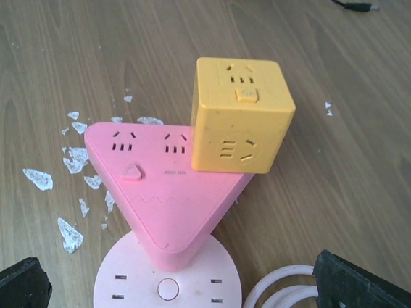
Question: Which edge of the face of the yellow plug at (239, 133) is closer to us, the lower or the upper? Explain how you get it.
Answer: Normal (right, down, forward): (0.04, 0.71, -0.71)
Result: the upper edge

